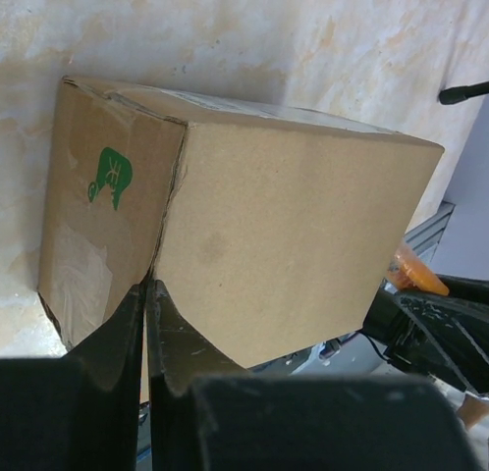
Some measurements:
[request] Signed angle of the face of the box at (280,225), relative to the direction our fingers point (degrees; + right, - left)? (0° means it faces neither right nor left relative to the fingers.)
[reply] 34
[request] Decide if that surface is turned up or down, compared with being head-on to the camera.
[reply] Down
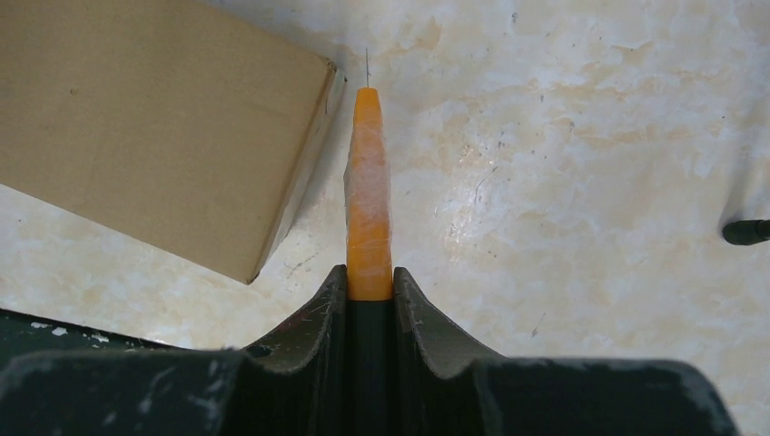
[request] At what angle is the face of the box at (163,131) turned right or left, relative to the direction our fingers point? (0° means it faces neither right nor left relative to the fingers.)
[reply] Left by 1°
